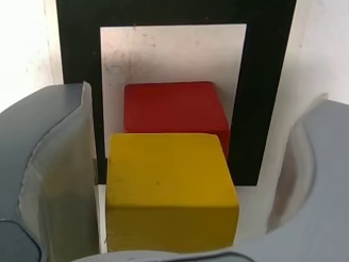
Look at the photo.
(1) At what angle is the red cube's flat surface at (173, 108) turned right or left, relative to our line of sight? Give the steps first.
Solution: Normal (right, down, forward): [0.04, -0.82, -0.58]
Result: 4 degrees right
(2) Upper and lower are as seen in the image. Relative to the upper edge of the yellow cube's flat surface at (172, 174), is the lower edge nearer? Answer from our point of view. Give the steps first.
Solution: Normal (right, down, forward): [0.06, -0.80, -0.59]
Result: yes
